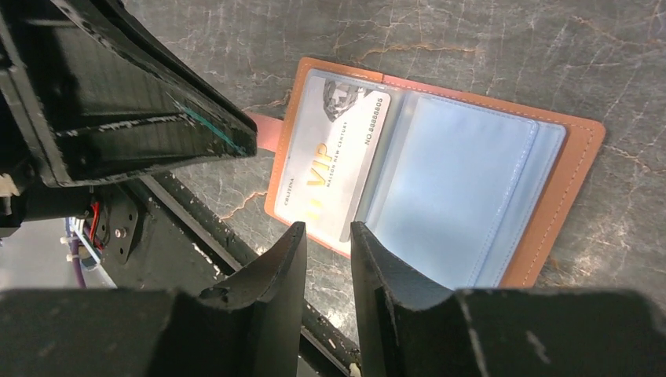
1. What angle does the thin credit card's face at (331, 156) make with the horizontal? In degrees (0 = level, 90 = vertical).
0 degrees.
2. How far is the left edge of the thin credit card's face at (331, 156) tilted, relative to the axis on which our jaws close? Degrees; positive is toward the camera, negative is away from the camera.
-32
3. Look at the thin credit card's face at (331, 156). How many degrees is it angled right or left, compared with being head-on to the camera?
32 degrees left.
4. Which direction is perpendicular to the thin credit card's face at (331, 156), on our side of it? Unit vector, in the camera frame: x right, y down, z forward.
x=-0.53, y=0.06, z=-0.85
